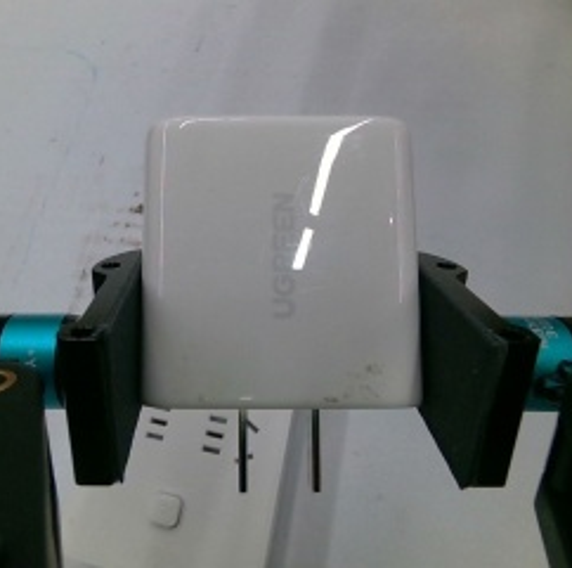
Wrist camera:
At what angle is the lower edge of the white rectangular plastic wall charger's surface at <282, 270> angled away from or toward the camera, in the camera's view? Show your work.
Normal (right, down, forward): (0.08, -0.05, -1.00)
Result: 5° toward
